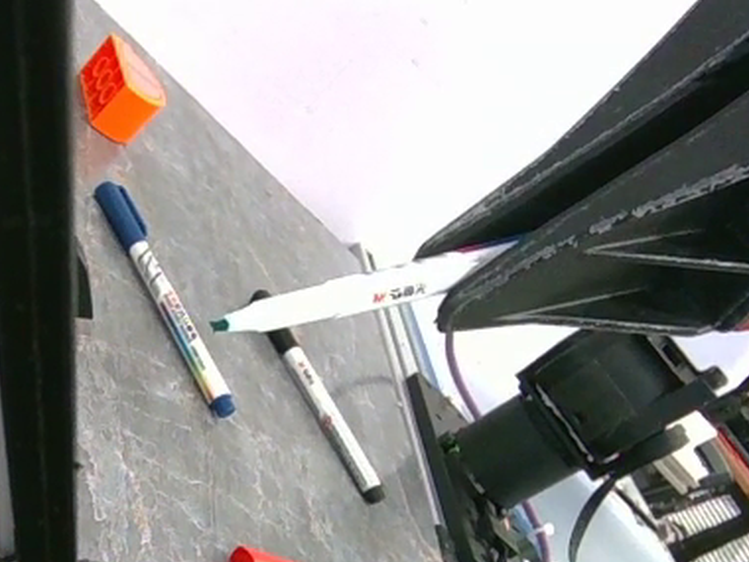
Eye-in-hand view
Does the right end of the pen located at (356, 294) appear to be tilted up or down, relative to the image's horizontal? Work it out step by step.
Ends: right (517, 253); left (212, 330)
Result: up
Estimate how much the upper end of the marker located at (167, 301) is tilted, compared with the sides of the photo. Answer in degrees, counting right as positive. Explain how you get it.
Ends: upper (104, 182); lower (228, 416)
Result: -28
